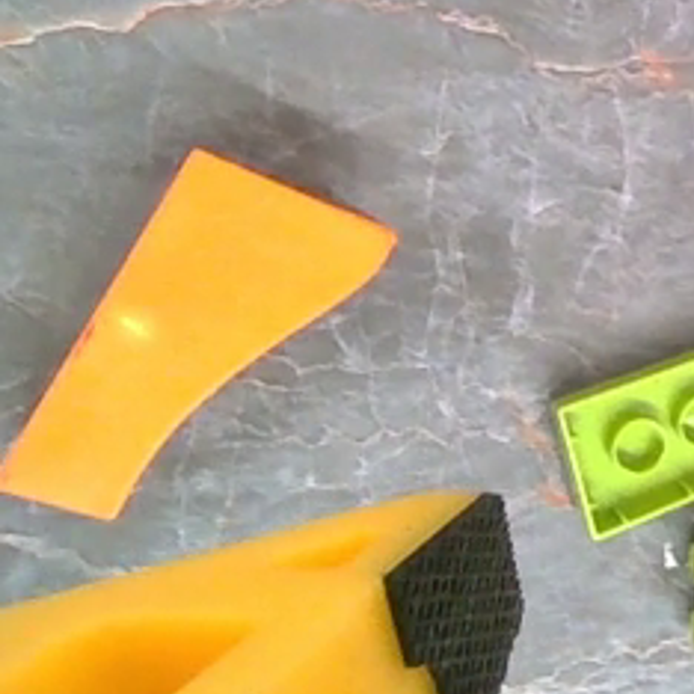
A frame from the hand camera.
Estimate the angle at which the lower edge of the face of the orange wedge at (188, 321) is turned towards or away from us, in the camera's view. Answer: 7° away from us
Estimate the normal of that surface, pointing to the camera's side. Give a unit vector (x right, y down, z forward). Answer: (0.05, 0.14, -0.99)
